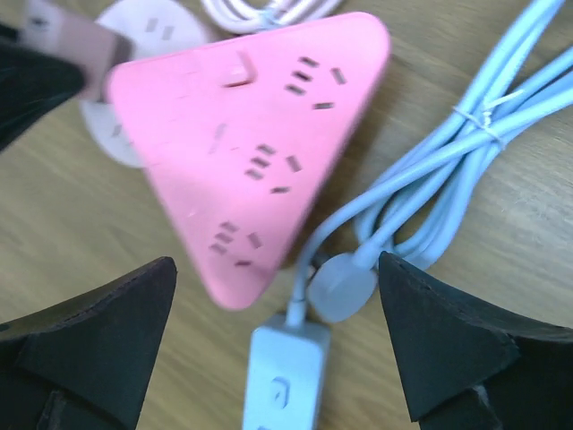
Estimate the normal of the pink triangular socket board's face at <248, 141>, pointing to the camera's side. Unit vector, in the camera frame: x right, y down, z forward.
[-0.22, 0.19, -0.96]

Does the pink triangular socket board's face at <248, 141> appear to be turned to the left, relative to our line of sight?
yes

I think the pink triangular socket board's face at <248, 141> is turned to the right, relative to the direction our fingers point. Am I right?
no

